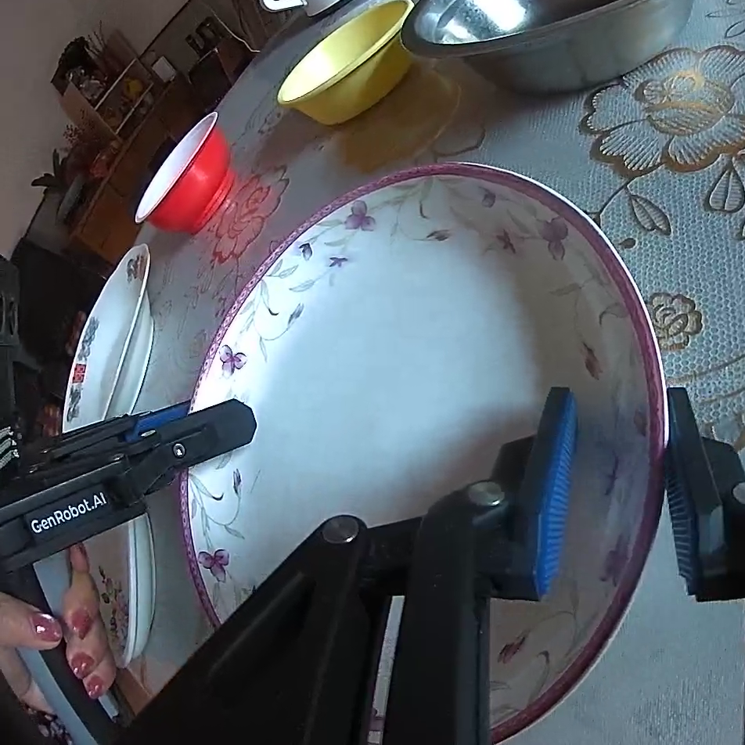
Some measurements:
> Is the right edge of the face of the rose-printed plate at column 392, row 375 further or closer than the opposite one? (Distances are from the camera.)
closer
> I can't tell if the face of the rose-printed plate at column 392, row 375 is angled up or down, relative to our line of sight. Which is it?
up
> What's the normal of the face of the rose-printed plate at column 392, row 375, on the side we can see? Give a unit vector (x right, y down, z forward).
[-0.63, -0.32, -0.71]
